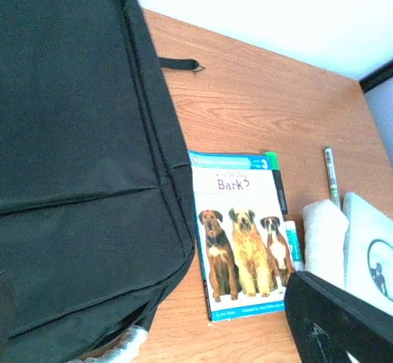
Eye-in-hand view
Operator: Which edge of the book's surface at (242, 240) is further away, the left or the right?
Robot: Right
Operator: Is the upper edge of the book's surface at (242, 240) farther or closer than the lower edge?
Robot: Farther
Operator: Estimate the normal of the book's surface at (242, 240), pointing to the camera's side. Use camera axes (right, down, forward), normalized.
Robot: [0.47, -0.35, -0.81]
